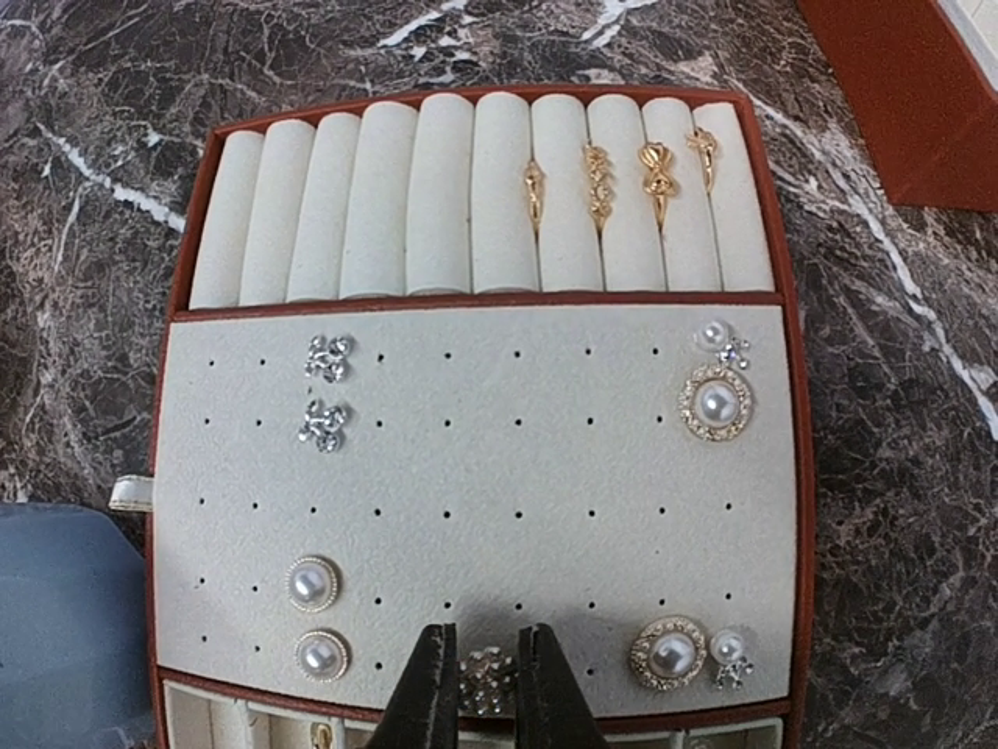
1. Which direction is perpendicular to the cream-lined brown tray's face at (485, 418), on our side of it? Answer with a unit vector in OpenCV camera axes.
(-0.07, -0.24, -0.97)
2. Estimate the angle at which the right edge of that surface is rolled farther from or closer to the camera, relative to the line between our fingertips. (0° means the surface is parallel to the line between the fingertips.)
Closer by 5°
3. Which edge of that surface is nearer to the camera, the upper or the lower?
Lower
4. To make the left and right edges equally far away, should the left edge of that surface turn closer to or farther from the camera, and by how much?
Turn it closer to the camera by 5°
